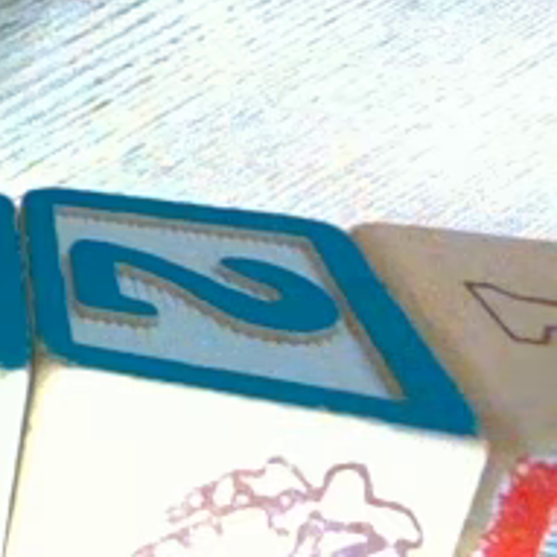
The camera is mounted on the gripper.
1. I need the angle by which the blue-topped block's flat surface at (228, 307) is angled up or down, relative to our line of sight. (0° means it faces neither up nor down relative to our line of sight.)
55° up
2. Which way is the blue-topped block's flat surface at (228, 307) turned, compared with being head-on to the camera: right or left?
right
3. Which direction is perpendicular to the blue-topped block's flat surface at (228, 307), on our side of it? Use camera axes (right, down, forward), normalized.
[0.26, -0.81, -0.52]
